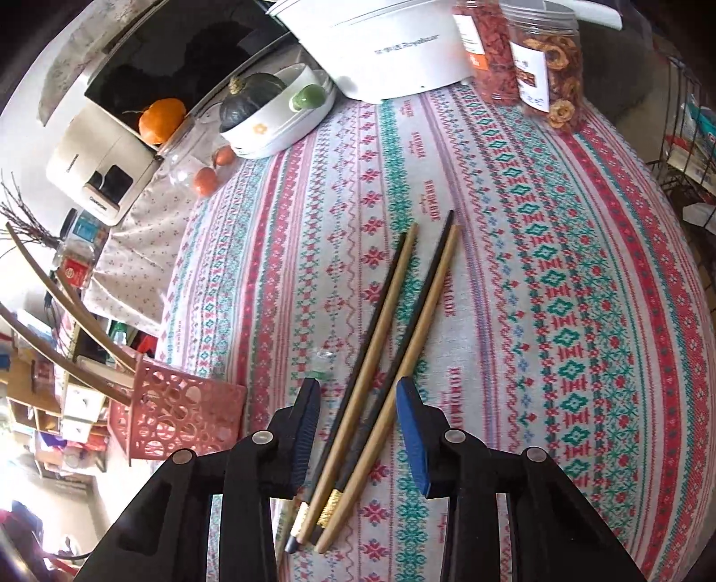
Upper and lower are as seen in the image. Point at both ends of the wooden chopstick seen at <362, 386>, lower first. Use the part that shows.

<301, 544> and <416, 223>

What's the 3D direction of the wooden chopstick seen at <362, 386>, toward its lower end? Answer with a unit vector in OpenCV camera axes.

x=-0.34, y=0.90, z=-0.28

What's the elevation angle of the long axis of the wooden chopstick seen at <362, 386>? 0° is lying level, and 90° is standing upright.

3 degrees.

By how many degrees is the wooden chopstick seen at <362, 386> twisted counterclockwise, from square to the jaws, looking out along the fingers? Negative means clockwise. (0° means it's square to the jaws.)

-22

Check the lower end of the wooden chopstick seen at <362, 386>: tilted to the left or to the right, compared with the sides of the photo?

To the left.

